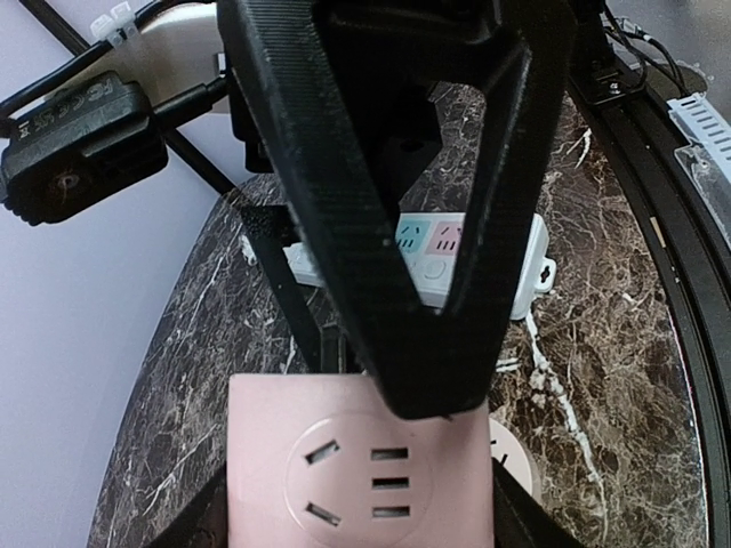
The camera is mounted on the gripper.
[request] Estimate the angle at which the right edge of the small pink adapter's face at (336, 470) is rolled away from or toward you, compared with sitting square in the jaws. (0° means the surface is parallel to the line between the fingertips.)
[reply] 0°.
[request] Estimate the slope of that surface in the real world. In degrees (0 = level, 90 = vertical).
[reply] 37°.
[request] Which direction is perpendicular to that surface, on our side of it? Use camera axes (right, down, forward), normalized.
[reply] x=0.00, y=-0.40, z=-0.92
